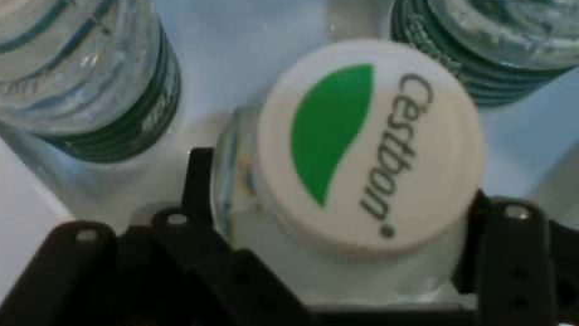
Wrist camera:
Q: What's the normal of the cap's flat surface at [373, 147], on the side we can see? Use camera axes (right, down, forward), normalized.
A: (0.05, -0.30, -0.95)
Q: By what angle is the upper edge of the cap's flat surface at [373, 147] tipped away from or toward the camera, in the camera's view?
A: 19° away from the camera.
